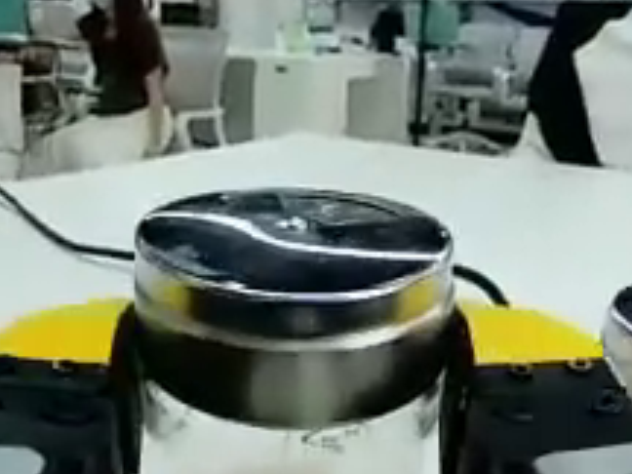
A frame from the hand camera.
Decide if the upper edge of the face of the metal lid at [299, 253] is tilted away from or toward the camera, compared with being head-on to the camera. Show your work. Normal (right, down, forward): [0.04, -0.89, -0.45]
Result: away
